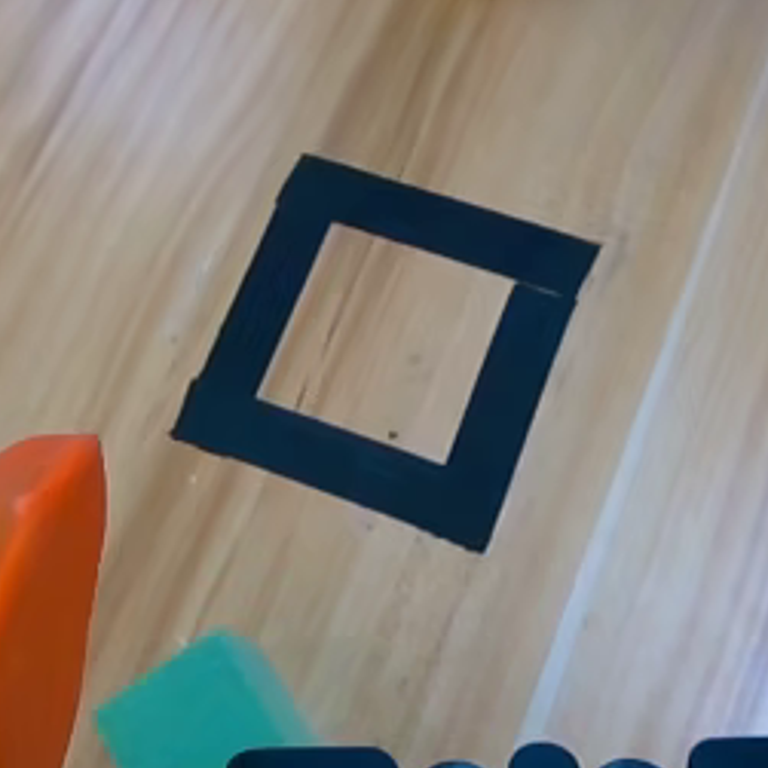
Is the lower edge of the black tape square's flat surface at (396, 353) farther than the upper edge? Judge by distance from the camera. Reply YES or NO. NO
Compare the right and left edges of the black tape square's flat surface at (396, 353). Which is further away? Left.
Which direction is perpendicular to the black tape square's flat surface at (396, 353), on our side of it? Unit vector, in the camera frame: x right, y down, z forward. x=-0.16, y=-0.32, z=-0.93
